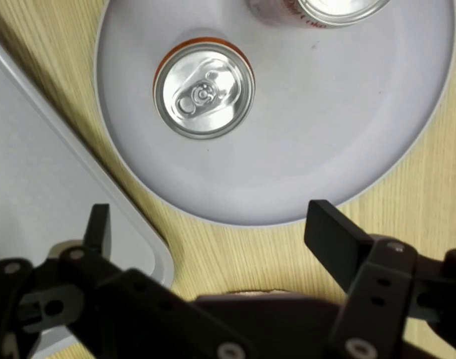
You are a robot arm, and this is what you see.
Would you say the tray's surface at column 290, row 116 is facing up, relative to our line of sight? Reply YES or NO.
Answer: NO
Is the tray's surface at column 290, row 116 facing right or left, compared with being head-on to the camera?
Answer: Right.
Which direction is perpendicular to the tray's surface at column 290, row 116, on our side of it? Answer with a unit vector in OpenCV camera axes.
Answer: x=0.12, y=0.42, z=-0.90
